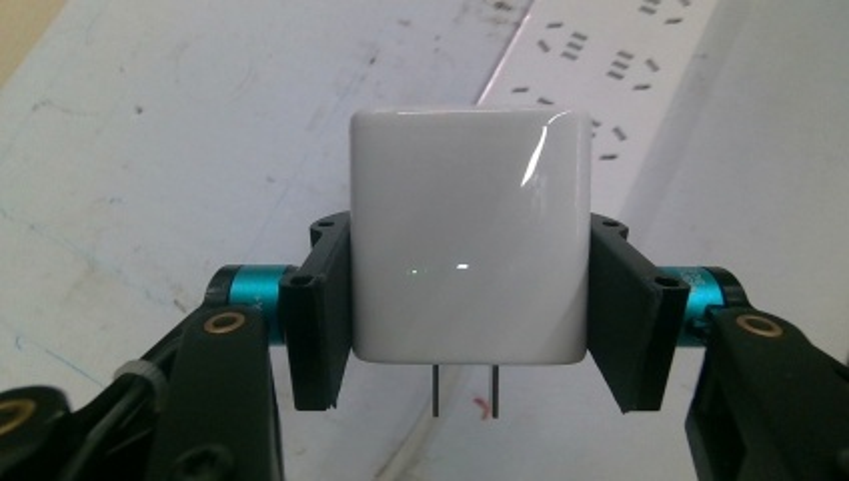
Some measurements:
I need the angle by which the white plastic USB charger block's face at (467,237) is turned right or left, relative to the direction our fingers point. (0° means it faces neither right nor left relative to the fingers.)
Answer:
3° left
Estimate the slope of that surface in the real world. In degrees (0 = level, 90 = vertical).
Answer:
17°
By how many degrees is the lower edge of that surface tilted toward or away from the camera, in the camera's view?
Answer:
4° away from the camera
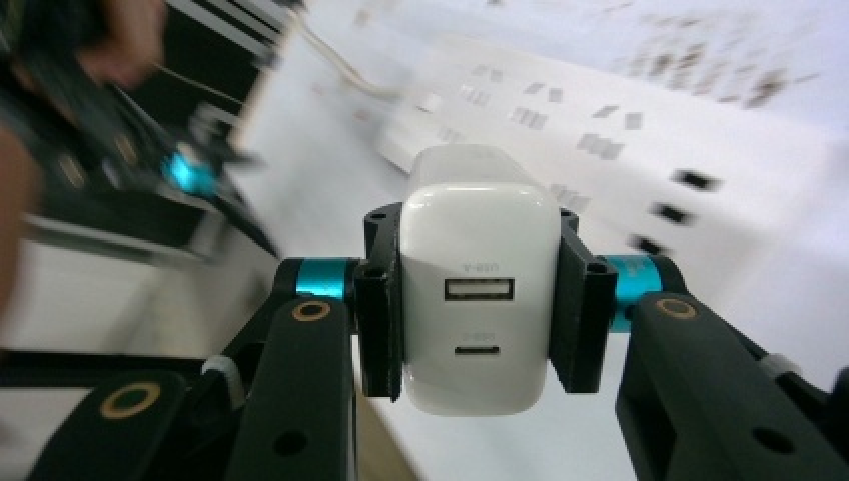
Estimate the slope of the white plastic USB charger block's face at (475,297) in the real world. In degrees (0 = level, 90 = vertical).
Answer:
53°
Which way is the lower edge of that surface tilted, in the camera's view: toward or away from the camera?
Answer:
away from the camera
